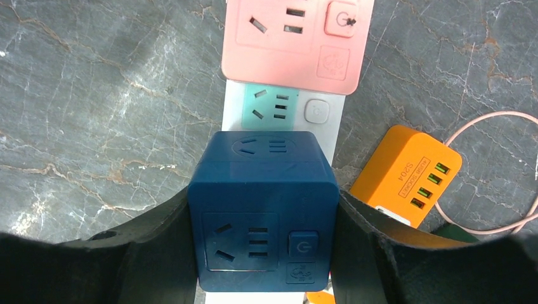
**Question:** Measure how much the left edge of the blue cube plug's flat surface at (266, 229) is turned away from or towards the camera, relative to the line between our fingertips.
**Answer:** 0°

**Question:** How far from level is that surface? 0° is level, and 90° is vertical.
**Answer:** 7°

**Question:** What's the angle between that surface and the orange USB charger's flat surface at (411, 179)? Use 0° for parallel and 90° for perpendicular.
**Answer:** 7°

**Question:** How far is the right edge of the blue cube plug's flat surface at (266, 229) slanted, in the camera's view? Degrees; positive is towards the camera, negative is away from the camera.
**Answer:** 0

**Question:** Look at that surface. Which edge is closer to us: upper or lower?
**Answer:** upper

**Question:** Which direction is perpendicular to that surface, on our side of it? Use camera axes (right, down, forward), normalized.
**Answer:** [0.00, 0.33, -0.94]

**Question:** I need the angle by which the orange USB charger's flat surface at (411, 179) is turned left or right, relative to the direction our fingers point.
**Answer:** right by 6°

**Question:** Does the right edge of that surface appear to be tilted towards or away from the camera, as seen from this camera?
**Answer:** away

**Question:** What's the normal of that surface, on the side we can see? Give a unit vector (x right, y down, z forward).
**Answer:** [0.09, 0.25, -0.96]

